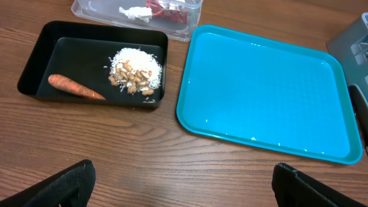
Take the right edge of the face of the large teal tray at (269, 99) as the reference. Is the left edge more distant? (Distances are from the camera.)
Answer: No.
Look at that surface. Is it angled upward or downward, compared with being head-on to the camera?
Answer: Upward.
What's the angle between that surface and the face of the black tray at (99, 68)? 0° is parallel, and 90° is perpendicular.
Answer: 1 degree.
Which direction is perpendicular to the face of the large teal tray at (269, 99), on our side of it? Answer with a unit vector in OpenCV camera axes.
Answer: [0.13, -0.42, -0.90]
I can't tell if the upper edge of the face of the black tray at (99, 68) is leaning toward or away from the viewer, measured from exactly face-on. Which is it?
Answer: Away from the viewer.
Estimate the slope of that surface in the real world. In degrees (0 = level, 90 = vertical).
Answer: 1 degree.
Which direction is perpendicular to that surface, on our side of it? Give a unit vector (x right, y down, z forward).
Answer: [0.12, -0.42, -0.90]
